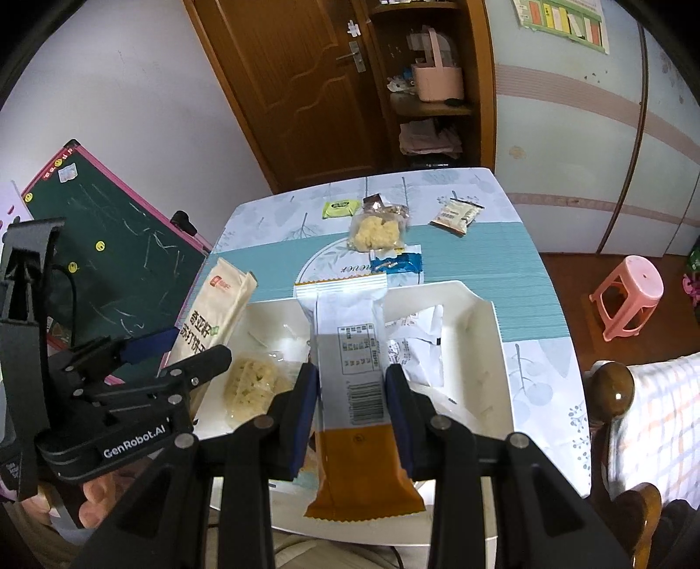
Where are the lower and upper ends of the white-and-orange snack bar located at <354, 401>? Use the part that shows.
<370, 521> and <338, 278>
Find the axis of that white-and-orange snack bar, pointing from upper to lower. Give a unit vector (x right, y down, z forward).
[0.12, 0.82, -0.55]
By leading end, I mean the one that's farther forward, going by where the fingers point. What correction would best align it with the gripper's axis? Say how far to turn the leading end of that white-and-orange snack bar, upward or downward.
Turn it down by 45 degrees
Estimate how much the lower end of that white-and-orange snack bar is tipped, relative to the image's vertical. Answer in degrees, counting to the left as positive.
-8
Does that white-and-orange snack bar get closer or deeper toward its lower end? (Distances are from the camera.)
Closer
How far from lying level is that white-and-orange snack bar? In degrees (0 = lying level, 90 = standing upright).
7 degrees
